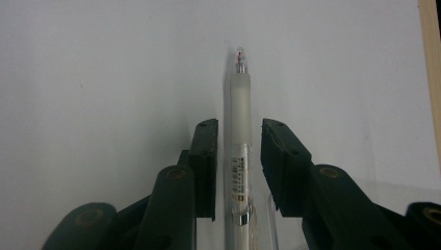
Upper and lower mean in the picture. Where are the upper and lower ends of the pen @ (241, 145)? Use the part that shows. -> (240, 48) and (242, 249)
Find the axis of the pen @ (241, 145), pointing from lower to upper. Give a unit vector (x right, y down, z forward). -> x=0.00, y=-0.99, z=0.11
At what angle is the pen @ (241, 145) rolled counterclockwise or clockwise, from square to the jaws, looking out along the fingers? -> 0 degrees
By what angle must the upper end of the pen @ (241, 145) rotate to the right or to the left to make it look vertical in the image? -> Turn it 1 degree to the right
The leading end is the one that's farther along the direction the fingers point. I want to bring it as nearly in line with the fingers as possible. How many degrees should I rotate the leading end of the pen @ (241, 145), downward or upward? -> Turn it 65 degrees downward
